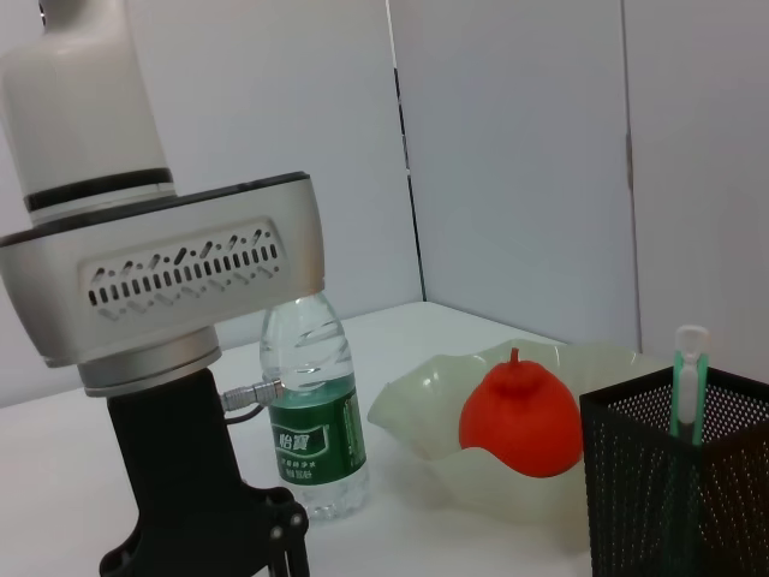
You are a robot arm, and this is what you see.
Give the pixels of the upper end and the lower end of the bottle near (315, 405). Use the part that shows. (296, 296) and (334, 519)
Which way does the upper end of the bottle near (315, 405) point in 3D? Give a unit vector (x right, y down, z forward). [-0.15, -0.98, -0.14]
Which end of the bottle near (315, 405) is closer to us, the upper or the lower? upper
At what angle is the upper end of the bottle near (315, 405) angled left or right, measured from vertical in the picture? 10° left
